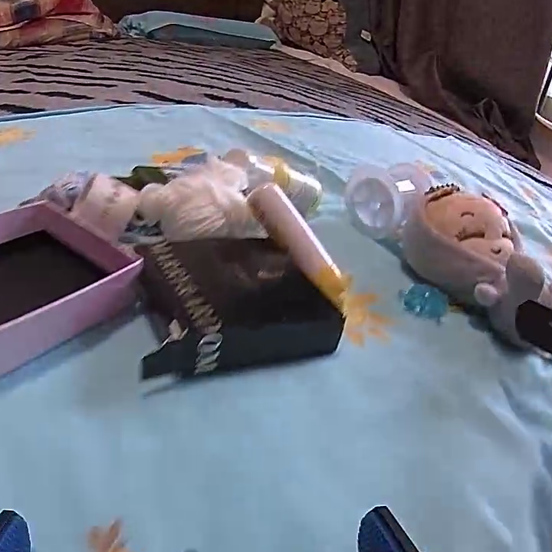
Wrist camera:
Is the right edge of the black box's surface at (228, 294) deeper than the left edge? Yes.
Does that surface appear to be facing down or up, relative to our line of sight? Up.
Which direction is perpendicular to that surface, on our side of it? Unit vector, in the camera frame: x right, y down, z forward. x=0.23, y=-0.84, z=-0.48
